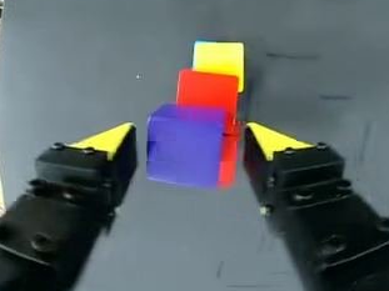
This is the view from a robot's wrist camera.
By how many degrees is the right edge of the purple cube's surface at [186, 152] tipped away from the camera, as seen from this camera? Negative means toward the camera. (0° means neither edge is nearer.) -5
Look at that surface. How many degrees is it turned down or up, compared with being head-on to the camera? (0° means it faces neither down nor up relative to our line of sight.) Down by 25 deg
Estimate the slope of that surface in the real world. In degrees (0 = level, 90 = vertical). 7 deg
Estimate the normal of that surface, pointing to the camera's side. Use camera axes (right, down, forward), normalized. x=-0.05, y=0.39, z=-0.92
